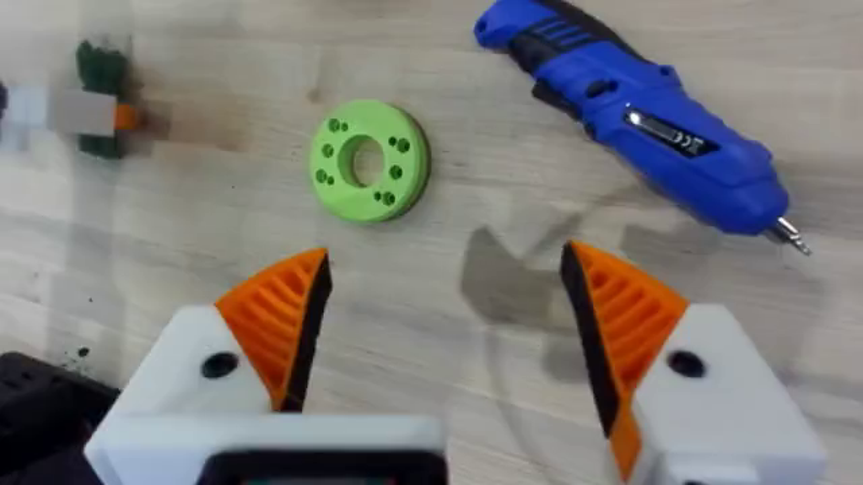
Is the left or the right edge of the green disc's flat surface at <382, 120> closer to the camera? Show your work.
Normal (right, down, forward): (-0.34, 0.06, -0.94)
Result: The right edge
